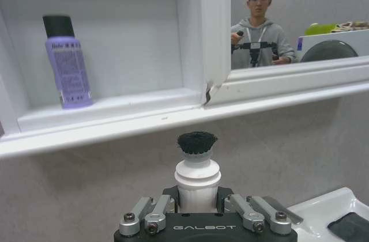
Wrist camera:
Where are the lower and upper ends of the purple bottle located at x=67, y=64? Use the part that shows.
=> x=78, y=107 and x=54, y=15
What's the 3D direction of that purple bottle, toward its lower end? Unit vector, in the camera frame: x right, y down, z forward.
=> (0.12, 0.97, 0.23)
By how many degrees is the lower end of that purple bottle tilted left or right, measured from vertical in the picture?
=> 15 degrees right
